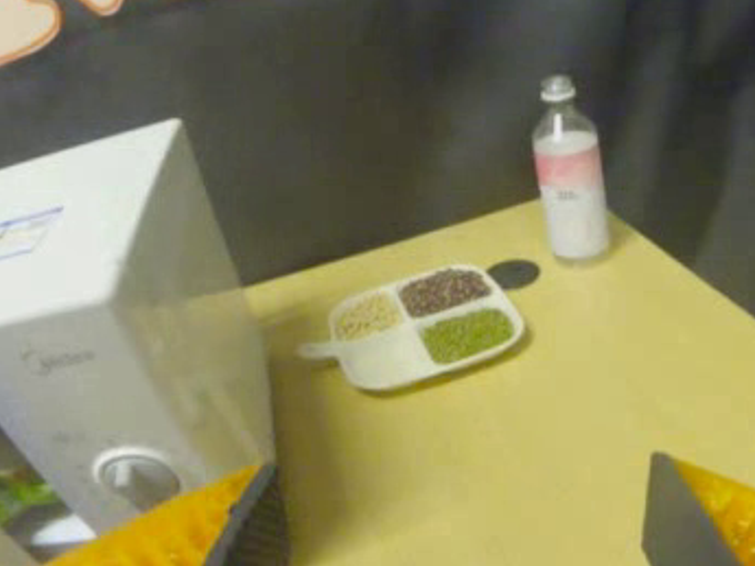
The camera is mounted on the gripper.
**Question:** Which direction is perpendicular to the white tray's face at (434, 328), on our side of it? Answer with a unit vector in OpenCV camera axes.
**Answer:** x=-0.28, y=-0.80, z=-0.53

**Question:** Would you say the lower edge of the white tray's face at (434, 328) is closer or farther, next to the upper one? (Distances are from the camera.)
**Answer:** closer

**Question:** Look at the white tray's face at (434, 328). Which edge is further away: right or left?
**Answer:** left

